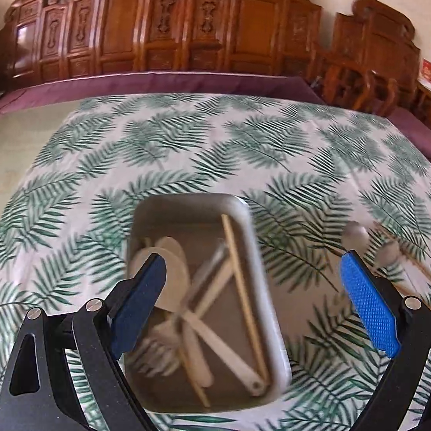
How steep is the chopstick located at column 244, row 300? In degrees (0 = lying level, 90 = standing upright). 7°
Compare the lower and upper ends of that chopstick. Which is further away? Upper
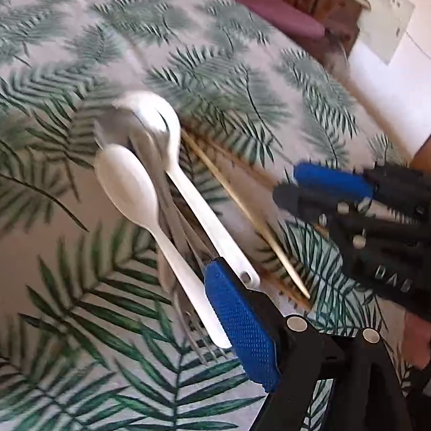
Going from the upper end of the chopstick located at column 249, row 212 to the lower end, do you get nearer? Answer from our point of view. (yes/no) Yes
